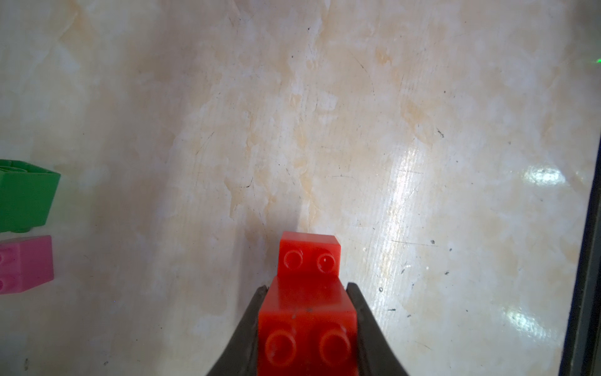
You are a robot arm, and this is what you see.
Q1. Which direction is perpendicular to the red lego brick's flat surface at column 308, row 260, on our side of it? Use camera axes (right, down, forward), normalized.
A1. x=0.03, y=-0.21, z=-0.98

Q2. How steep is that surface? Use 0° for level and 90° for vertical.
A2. 14 deg.

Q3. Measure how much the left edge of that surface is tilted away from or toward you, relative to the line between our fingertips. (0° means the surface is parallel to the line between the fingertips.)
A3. Toward me by 2 deg.

